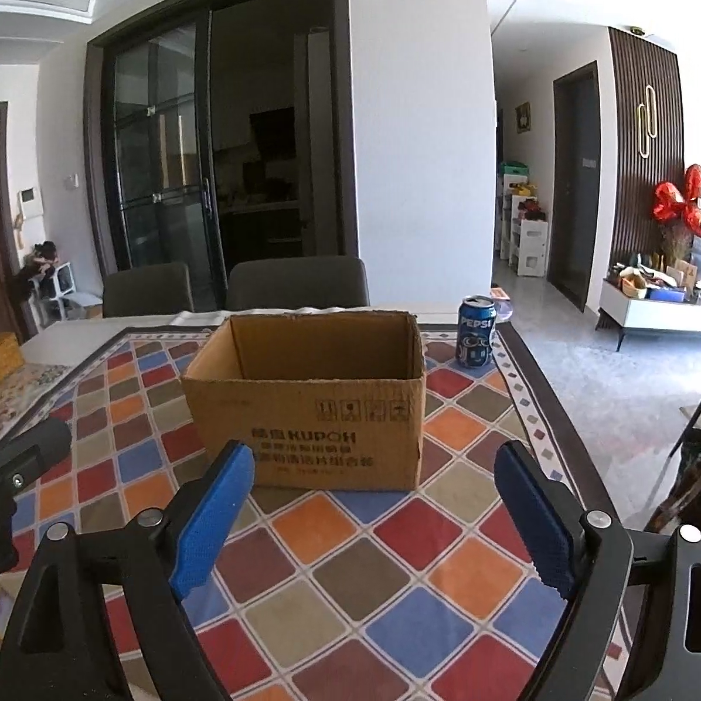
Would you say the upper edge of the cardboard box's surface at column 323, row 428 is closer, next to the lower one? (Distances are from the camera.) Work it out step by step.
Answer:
Normal (right, down, forward): (-0.09, 0.50, -0.86)
Result: Yes.
